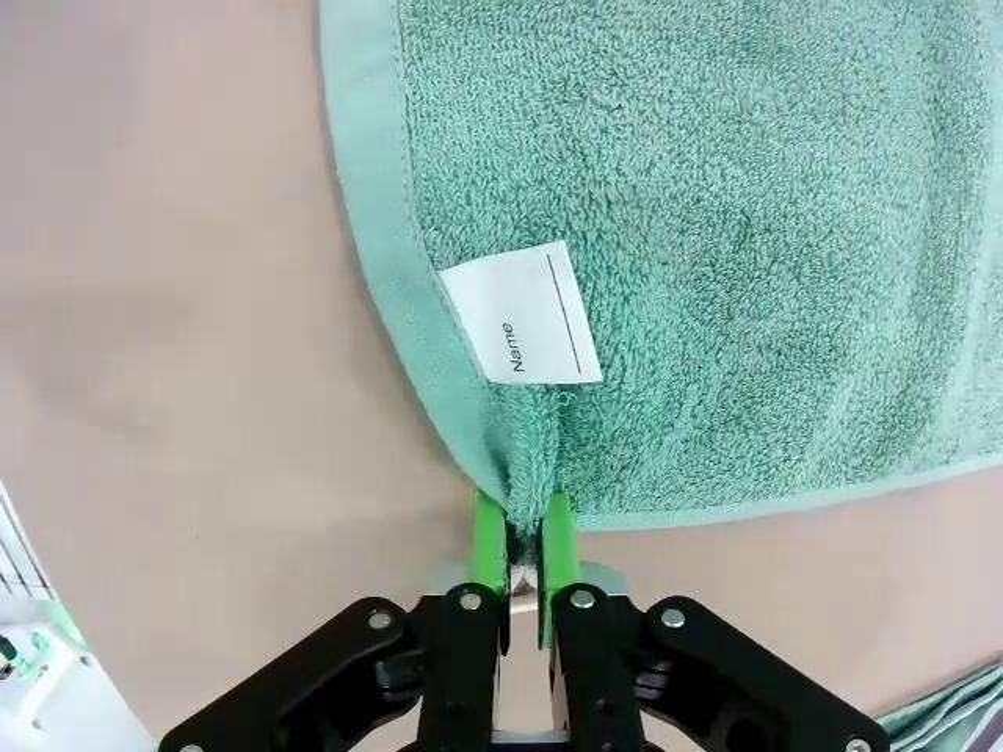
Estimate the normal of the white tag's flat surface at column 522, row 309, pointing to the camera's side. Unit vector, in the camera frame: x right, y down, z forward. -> (-0.10, 0.26, -0.96)
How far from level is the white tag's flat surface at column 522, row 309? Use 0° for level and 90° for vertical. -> 11 degrees
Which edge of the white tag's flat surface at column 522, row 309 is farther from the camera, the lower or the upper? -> lower
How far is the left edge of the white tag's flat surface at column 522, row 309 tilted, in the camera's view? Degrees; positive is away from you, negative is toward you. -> 4
